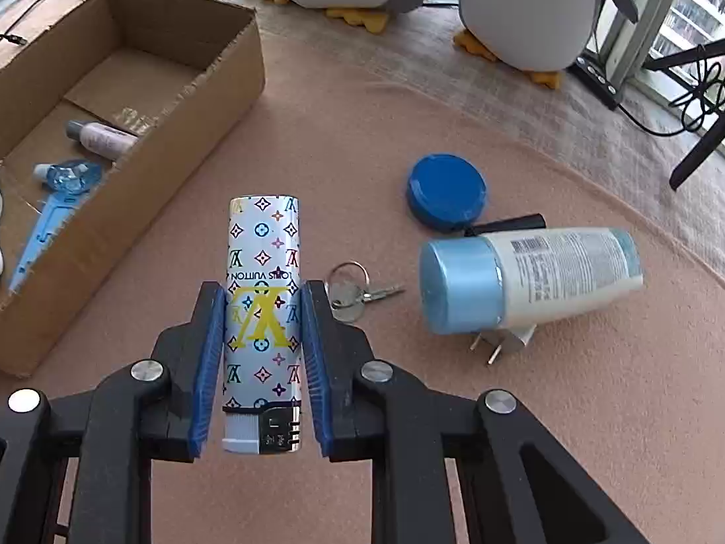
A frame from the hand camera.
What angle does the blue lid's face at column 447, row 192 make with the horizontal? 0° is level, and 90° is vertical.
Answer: 1 degree.
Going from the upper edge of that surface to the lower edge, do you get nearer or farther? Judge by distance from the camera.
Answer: Nearer.
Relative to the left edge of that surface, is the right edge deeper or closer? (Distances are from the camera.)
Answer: Deeper.
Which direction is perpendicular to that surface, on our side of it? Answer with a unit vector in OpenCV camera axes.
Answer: (0.13, -0.36, -0.92)
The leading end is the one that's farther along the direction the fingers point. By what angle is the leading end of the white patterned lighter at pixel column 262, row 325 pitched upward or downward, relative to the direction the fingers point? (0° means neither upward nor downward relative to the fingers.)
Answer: 47 degrees upward.
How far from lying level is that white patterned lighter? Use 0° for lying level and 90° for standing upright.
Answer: 6 degrees.
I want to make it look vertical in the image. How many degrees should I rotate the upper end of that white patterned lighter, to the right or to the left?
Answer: Turn it 1 degree to the right.
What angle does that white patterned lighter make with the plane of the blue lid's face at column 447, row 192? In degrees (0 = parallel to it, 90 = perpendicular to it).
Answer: 5 degrees.
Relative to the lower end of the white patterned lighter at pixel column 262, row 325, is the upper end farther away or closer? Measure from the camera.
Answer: Farther away.
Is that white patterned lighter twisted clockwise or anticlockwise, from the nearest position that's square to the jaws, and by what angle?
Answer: 2 degrees anticlockwise.
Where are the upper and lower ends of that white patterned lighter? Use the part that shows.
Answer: column 259, row 195 and column 265, row 453
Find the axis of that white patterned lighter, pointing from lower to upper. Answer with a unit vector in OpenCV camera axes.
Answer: (-0.11, -0.96, 0.27)
